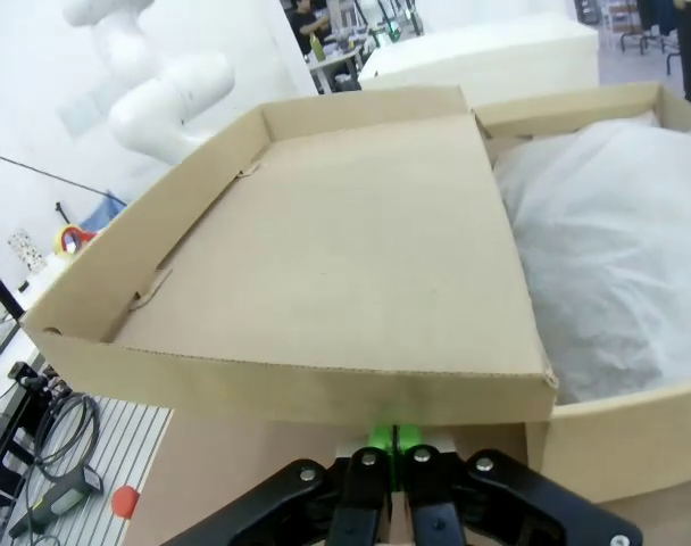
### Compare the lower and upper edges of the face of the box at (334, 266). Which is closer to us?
the lower edge

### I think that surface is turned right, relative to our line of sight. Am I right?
no

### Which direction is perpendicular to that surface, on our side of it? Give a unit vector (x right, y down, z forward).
x=-0.20, y=-0.80, z=-0.56

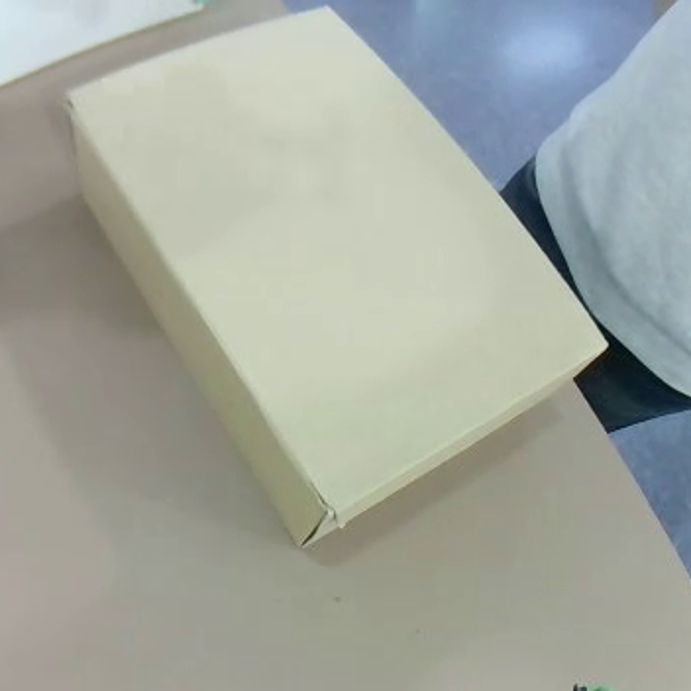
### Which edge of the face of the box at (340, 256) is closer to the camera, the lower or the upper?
the lower edge

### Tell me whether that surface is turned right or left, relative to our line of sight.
right

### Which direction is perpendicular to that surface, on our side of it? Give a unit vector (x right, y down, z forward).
x=0.18, y=-0.41, z=-0.90

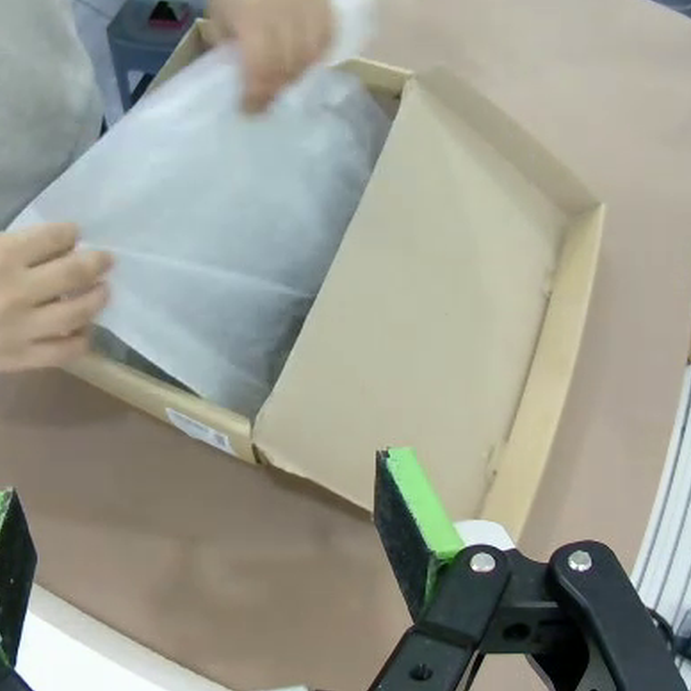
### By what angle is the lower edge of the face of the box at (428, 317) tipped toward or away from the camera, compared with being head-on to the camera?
toward the camera by 6°

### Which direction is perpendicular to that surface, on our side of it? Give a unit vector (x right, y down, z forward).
x=0.60, y=-0.04, z=-0.80

